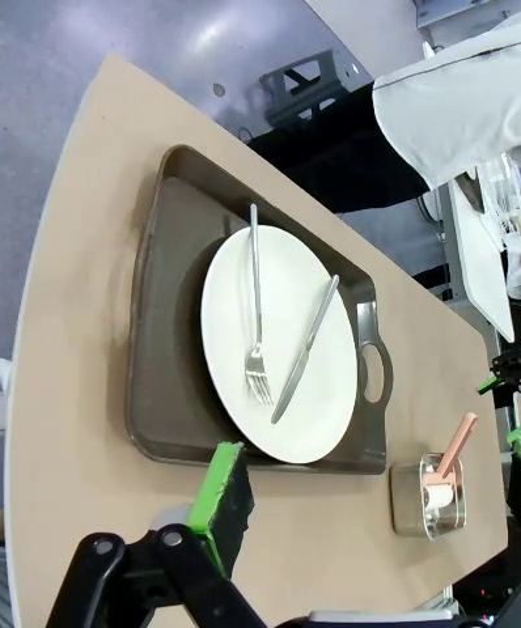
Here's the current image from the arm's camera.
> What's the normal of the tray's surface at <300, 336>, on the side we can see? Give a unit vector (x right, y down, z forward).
x=0.68, y=-0.24, z=-0.69
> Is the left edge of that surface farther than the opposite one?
nope
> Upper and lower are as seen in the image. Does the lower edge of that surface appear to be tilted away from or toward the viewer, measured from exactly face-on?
toward
